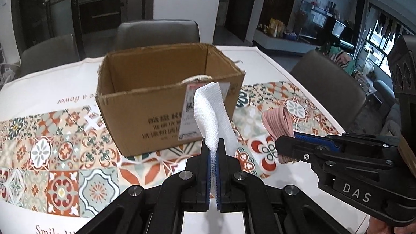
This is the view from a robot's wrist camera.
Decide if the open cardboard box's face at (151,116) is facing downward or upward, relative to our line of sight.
Down.

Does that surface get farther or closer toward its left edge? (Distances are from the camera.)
Closer.

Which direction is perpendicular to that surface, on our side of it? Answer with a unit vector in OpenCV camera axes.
[0.41, 0.69, -0.60]

